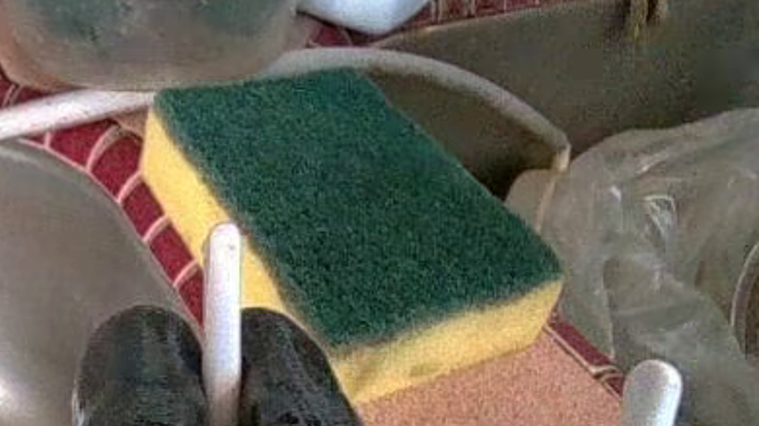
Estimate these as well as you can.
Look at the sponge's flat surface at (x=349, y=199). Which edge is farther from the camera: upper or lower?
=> the upper edge
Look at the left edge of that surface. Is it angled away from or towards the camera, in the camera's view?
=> towards the camera
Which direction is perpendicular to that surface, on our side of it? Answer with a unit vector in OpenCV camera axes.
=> (0.29, -0.71, -0.64)
